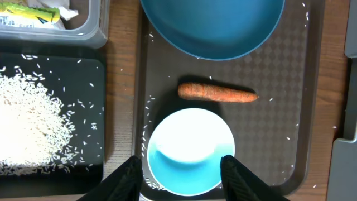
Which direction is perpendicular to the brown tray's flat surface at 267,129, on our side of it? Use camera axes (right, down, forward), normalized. [0.16, 0.05, -0.99]
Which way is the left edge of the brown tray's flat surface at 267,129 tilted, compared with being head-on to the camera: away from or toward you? Toward me
